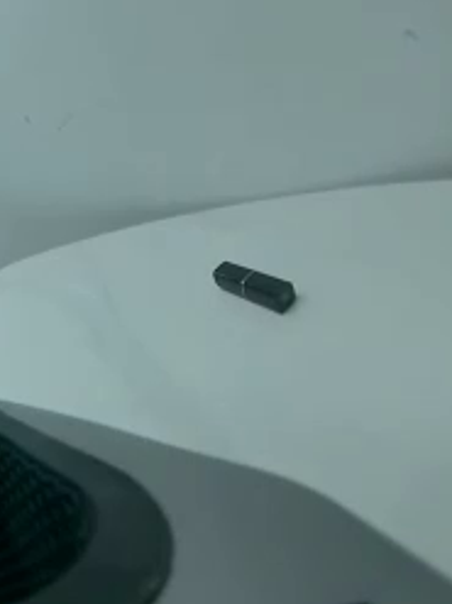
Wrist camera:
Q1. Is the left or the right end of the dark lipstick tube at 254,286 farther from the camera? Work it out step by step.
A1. Ends: left 213,270; right 295,302
Axis, right to left (right, down, forward): [-0.74, -0.35, 0.58]
Result: The left end

